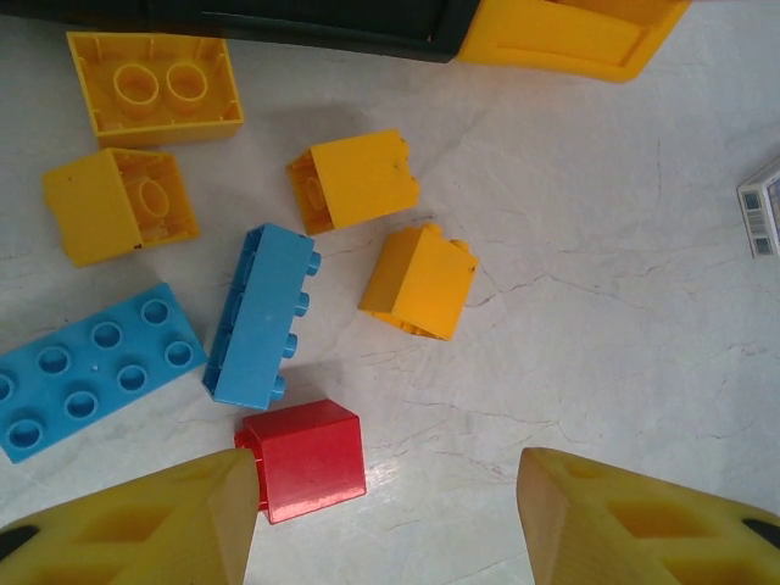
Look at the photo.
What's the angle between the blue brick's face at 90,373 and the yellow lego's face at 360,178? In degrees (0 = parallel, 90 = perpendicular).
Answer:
2 degrees.
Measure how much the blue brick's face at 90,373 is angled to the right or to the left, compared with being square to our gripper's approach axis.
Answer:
Right by 30 degrees.
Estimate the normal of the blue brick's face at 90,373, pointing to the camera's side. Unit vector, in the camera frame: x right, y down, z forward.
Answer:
[0.47, -0.02, -0.88]
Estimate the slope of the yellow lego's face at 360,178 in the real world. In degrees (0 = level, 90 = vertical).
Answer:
0 degrees.
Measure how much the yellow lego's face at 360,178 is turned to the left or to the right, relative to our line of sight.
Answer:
Right by 25 degrees.
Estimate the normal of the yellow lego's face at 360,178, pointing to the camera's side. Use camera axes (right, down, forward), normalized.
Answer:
[0.47, 0.01, -0.88]
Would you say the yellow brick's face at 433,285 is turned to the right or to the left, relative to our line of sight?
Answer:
Right.
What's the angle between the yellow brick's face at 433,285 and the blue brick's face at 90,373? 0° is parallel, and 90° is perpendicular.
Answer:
2 degrees.
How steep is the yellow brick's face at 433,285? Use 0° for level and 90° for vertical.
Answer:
1 degree.
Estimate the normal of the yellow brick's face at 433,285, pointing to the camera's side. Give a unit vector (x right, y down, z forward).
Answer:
[0.46, 0.01, -0.89]
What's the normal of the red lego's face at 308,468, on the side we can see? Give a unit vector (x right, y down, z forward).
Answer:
[0.47, 0.00, -0.89]
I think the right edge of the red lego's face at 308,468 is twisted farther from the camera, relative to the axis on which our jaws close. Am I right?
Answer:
Yes.
